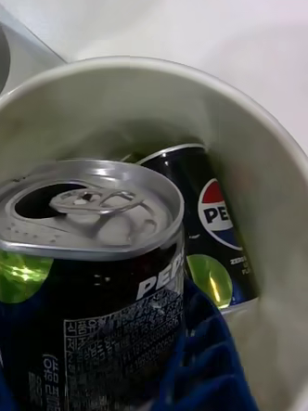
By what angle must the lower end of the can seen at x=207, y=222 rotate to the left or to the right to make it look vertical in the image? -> Turn it to the left by 16°
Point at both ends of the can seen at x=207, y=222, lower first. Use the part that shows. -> x=232, y=310 and x=183, y=142
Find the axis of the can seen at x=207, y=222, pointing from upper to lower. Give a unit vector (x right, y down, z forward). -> (0.24, 0.97, -0.08)
